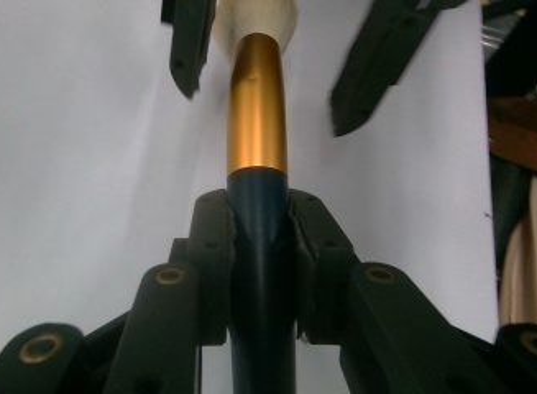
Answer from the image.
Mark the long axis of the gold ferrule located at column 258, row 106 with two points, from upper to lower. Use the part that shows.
column 258, row 33 and column 258, row 173

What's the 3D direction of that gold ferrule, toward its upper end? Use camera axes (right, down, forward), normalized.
[0.00, -0.95, 0.31]

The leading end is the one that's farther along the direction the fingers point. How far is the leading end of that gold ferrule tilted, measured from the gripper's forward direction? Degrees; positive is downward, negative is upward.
-55

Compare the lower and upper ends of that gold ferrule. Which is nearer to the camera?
lower

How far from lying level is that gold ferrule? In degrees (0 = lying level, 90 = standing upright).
2°

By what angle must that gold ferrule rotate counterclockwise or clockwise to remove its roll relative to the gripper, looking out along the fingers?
turn it 3° CCW

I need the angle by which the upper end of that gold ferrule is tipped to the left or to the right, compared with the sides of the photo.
0°

